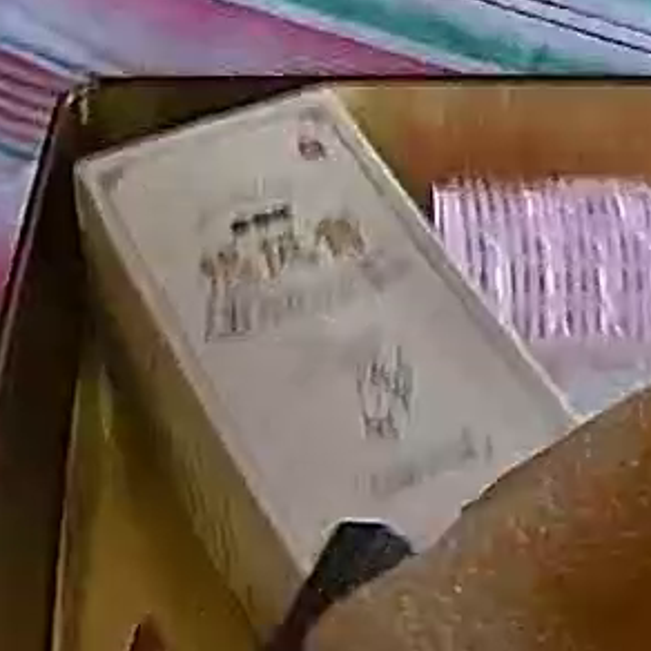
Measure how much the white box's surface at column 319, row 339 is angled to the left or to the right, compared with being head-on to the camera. 2 degrees right.
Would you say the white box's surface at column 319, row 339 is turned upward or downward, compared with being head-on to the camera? Up.
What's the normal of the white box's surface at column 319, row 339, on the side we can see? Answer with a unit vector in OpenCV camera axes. (0.04, -0.64, -0.77)
